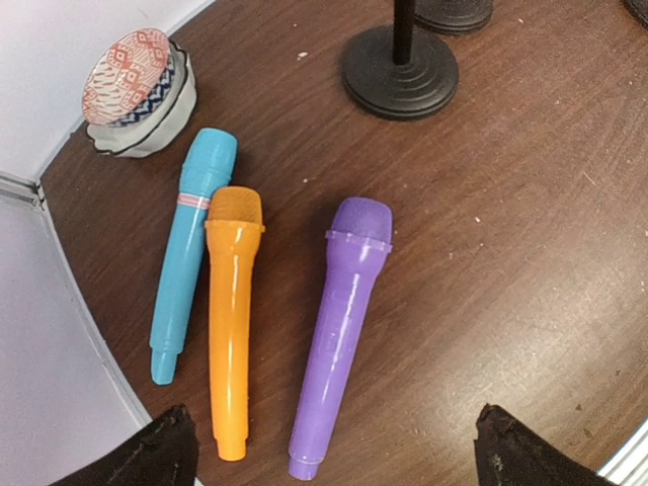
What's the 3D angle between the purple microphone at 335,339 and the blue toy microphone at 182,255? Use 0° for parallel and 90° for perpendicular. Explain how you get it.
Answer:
Ends: upper 369,199; lower 299,479
Axis, lower to upper (right, down, forward): (0.23, -0.97, 0.00)
Other ends: upper 218,130; lower 160,384
Other axis, lower to upper: (0.26, -0.97, 0.01)
Result: 2 deg
